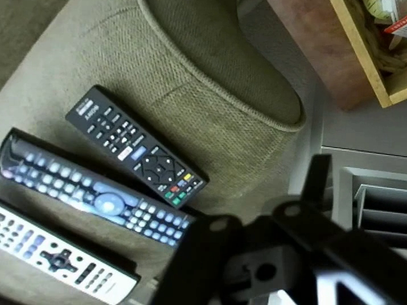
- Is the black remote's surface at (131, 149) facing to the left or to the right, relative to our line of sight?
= To the left
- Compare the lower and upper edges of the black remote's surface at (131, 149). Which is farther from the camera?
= The lower edge
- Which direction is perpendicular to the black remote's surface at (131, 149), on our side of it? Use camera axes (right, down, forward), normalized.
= x=-0.28, y=0.30, z=-0.91
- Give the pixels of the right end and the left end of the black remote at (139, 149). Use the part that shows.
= (193, 196) and (79, 97)
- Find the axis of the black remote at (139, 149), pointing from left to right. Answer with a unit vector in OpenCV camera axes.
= x=0.72, y=0.69, z=0.01
